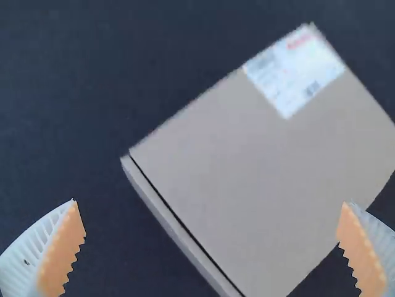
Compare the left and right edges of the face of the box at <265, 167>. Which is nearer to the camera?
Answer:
the left edge
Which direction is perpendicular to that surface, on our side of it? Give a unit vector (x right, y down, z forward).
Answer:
[0.08, -0.25, -0.97]
